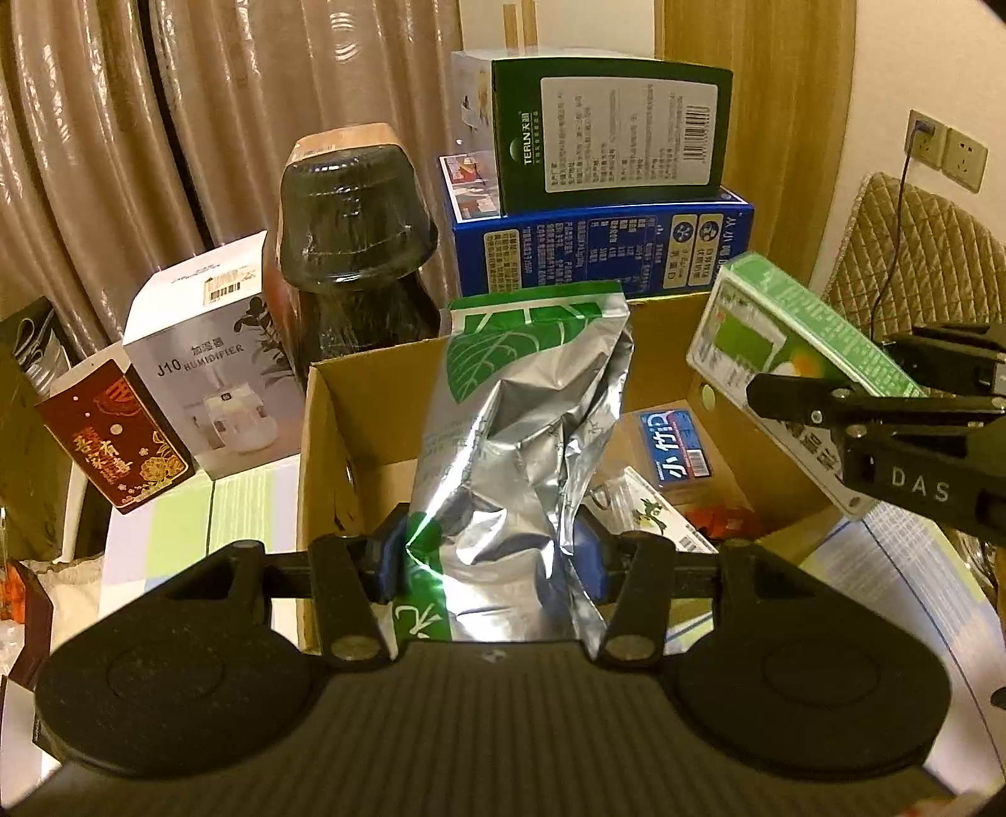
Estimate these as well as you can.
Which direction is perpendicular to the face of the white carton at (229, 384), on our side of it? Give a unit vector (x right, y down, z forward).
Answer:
(0.38, 0.66, -0.65)
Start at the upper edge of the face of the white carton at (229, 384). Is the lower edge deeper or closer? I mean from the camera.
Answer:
Deeper
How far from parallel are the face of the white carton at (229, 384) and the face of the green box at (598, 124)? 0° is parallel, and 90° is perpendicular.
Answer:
11°
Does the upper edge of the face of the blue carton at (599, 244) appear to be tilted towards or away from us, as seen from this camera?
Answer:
Towards
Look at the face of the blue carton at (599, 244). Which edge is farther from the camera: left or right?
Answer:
The right edge
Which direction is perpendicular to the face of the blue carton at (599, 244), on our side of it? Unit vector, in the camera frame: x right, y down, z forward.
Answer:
(0.19, 0.70, -0.69)
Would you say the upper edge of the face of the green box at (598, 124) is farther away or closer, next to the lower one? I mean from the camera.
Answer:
Closer
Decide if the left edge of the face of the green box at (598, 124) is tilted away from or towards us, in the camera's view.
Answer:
Towards
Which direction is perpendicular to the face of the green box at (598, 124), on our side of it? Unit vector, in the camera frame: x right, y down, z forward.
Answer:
(0.20, 0.70, -0.69)
